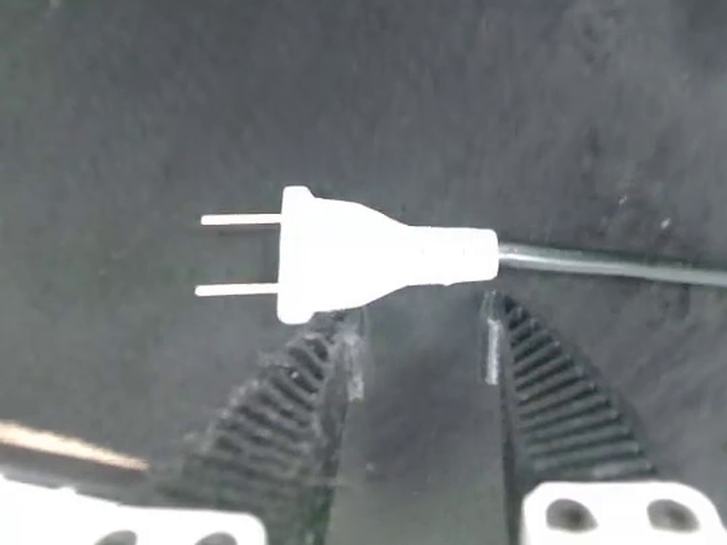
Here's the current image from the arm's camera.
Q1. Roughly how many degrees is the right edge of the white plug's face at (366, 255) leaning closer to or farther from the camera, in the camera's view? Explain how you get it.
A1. Normal (right, down, forward): [-0.03, 0.37, -0.93]
Result: closer to the camera by 2 degrees

